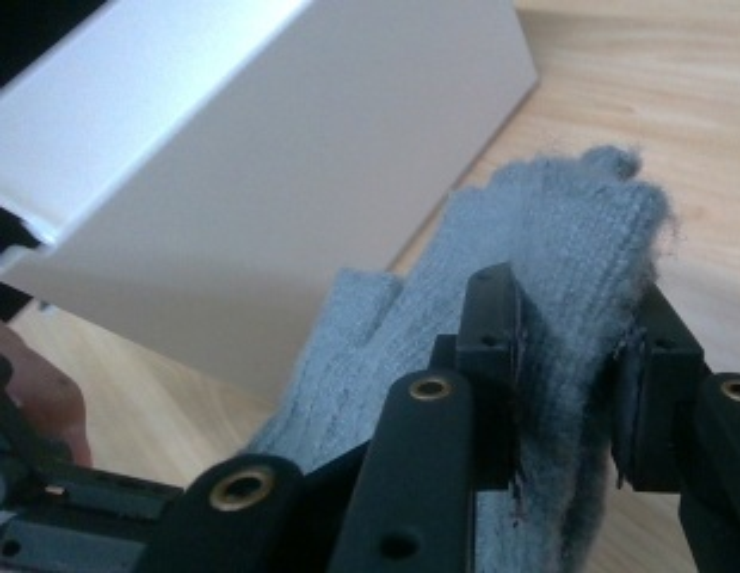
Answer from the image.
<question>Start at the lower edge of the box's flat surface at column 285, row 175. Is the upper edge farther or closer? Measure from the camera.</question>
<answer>closer</answer>
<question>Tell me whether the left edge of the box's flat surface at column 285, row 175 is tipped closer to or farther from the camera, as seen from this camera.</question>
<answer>closer</answer>
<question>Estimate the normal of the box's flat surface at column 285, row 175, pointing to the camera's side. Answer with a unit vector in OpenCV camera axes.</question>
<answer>[0.60, 0.36, -0.71]</answer>
